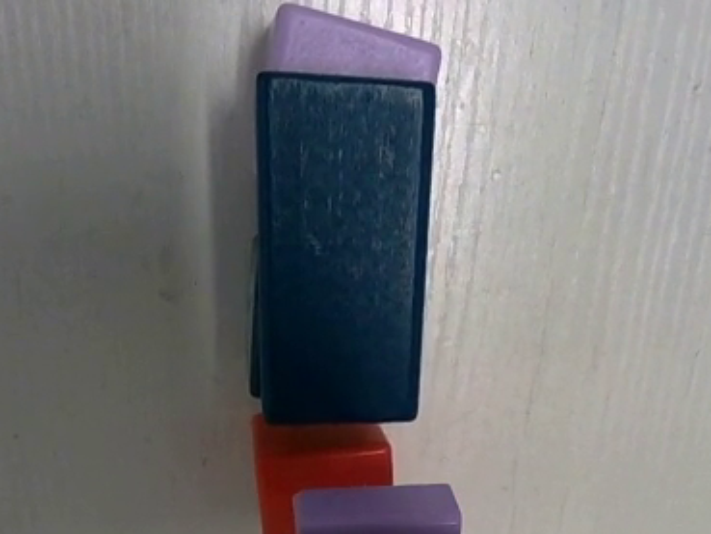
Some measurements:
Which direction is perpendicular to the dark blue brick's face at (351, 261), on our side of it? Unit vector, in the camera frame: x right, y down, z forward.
x=0.12, y=0.14, z=-0.98

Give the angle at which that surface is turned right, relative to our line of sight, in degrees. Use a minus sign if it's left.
7

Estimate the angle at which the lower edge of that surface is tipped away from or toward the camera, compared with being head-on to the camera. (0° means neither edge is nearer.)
8° away from the camera

